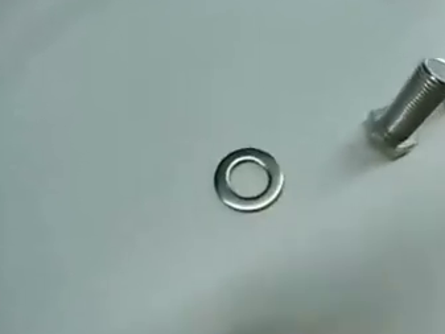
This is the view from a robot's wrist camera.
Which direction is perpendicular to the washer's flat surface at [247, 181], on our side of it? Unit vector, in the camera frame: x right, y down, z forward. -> x=-0.13, y=-0.38, z=-0.92
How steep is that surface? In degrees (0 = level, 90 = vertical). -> 0 degrees.
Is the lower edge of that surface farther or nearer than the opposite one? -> Nearer.
